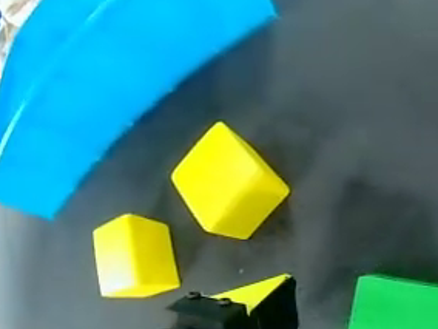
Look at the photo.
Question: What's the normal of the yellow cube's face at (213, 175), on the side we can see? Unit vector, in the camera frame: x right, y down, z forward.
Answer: x=-0.53, y=-0.26, z=-0.81

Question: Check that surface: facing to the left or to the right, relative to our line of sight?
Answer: To the left

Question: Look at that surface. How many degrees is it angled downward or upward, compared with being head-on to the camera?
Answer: Upward by 16 degrees

